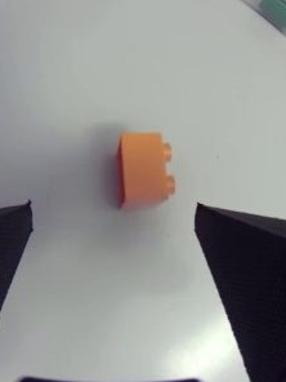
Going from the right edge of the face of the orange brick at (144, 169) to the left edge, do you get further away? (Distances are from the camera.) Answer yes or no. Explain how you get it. Normal (right, down, forward): (0.14, -0.15, -0.98)
Result: No
